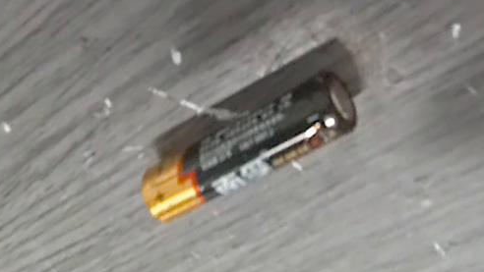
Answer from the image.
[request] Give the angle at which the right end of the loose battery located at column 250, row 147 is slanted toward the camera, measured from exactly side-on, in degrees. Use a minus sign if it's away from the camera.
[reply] 33
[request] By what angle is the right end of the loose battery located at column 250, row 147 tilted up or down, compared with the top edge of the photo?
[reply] 28 deg up
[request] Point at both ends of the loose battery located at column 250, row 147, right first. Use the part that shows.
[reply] column 350, row 94 and column 145, row 202
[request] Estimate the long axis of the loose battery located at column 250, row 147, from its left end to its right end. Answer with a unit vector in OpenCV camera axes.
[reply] [0.76, -0.37, -0.53]
